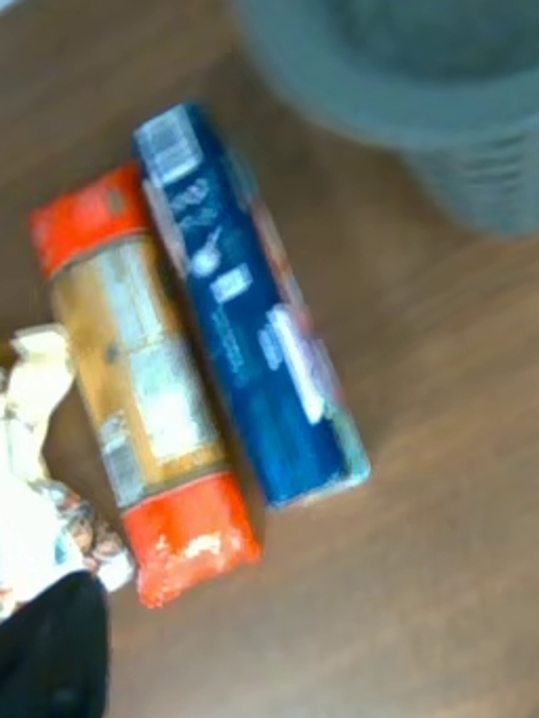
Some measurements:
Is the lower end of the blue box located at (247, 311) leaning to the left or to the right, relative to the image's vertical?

To the right

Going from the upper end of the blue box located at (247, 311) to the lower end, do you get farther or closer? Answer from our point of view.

Closer

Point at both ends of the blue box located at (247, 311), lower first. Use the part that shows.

(319, 500) and (170, 108)

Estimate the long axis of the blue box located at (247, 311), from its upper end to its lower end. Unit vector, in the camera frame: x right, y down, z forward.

x=0.34, y=0.90, z=-0.28

